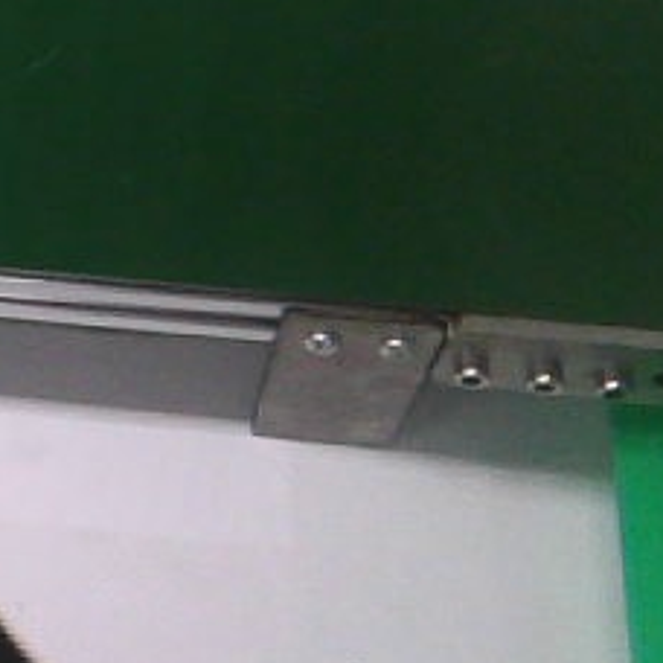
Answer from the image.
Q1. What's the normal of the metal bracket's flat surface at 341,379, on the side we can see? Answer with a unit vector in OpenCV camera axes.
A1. (-0.01, 0.88, -0.48)

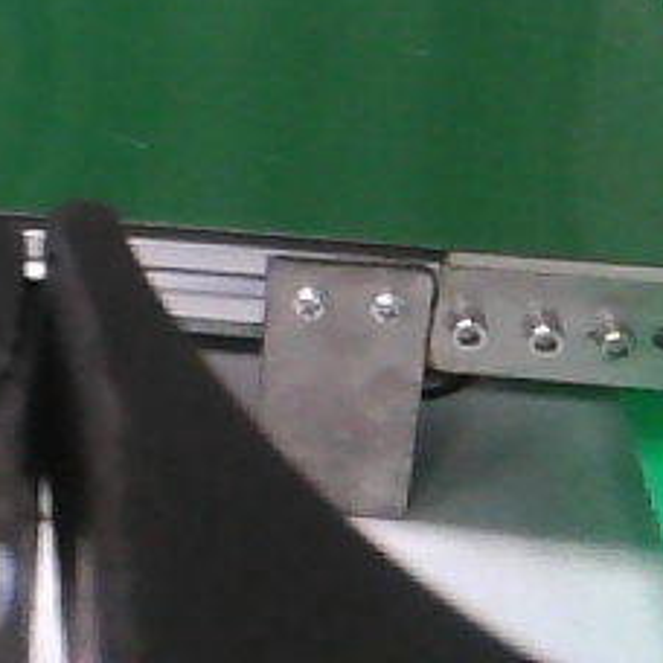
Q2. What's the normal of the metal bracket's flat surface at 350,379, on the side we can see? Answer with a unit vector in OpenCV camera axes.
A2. (0.04, 0.65, -0.76)

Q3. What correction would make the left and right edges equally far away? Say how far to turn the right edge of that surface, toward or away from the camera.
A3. turn it toward the camera by 4 degrees

